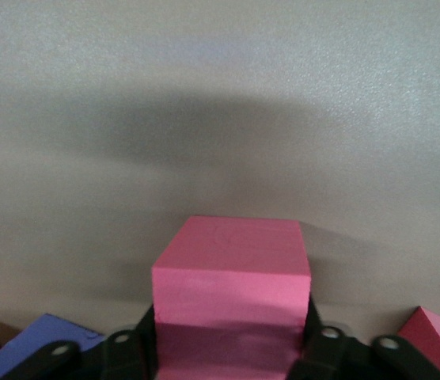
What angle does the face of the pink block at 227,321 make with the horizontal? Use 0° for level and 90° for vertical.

2°

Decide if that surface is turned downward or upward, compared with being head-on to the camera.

down

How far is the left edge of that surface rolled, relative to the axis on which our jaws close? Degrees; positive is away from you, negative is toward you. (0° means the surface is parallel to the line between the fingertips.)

3

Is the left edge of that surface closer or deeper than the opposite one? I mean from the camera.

deeper

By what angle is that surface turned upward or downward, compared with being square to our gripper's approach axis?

9° down

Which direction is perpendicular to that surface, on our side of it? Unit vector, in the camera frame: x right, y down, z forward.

[-0.15, 0.26, -0.95]

